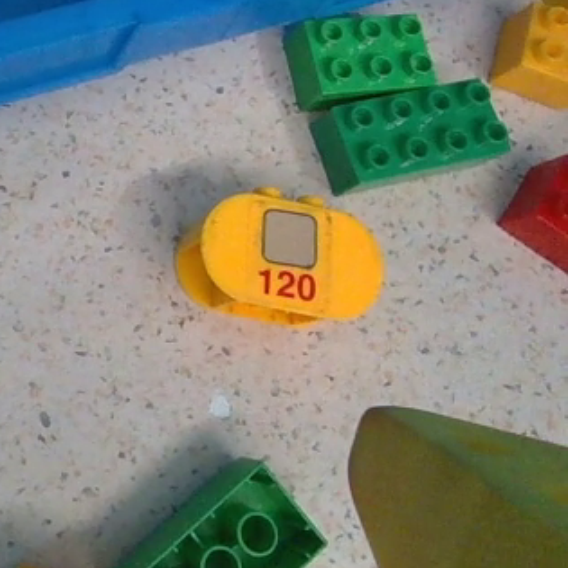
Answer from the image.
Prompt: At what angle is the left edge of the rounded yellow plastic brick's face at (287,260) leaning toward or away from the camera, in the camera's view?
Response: Toward by 25 degrees

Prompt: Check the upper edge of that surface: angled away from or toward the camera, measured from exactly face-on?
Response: Away

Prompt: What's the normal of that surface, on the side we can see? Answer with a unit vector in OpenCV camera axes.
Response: x=0.41, y=-0.14, z=-0.90

